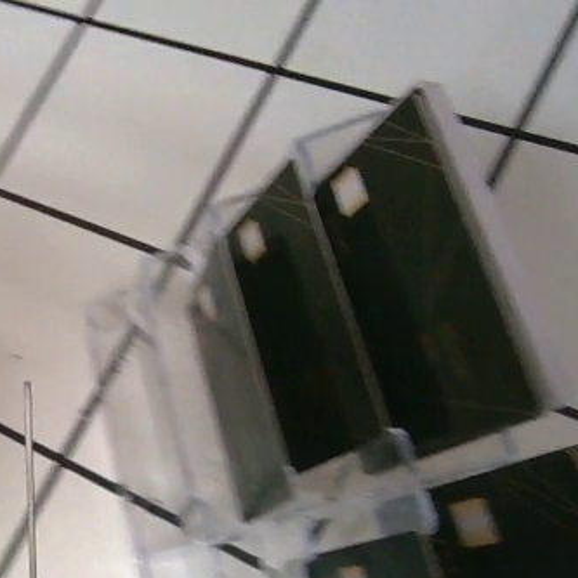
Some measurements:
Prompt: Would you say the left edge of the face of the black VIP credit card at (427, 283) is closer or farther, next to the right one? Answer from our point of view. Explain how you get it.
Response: Normal (right, down, forward): (-0.60, -0.07, -0.80)
Result: Farther

